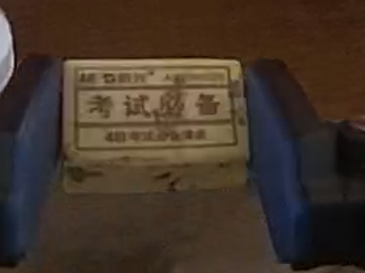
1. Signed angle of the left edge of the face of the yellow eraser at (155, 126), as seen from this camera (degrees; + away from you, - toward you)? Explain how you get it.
Normal (right, down, forward): [0.02, -0.35, -0.94]
Result: 0
